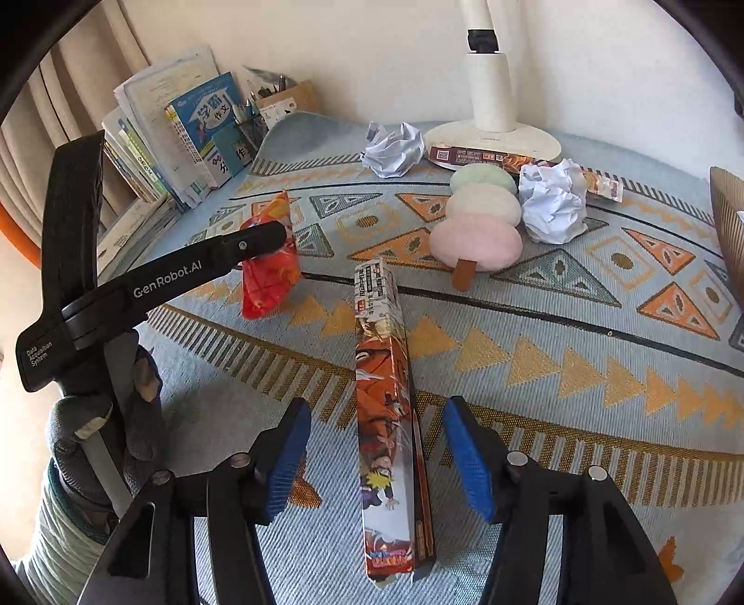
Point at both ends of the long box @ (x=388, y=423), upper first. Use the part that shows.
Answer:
(x=374, y=259) and (x=401, y=583)
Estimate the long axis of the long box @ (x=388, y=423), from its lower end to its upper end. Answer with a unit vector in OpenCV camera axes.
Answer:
x=-0.06, y=-0.78, z=0.62
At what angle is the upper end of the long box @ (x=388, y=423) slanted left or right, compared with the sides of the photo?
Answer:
left by 5 degrees
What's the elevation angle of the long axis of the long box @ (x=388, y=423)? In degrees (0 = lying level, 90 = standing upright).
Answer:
2 degrees
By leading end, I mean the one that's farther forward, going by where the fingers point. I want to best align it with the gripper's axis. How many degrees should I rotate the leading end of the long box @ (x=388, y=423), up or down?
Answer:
turn it down by 42 degrees
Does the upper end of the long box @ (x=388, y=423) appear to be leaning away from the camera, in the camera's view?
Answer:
yes
